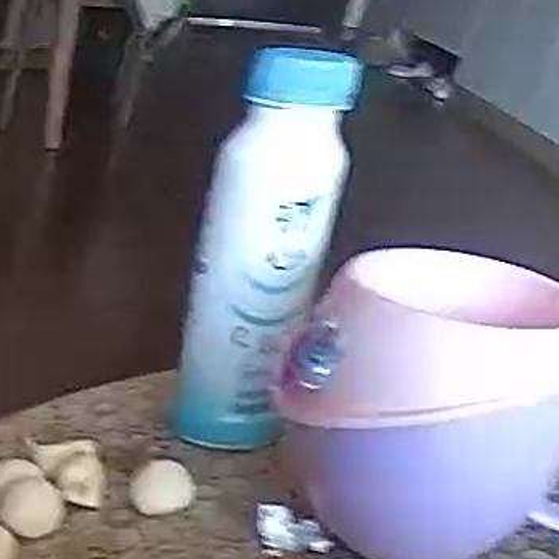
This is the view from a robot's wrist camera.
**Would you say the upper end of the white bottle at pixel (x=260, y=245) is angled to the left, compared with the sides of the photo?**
no

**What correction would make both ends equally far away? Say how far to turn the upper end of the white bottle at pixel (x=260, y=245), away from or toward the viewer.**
turn it 12° away from the viewer

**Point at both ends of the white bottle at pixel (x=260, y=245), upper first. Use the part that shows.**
(x=322, y=49) and (x=215, y=447)

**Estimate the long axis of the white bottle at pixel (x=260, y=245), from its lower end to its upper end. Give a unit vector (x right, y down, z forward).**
[0.19, -0.95, -0.23]

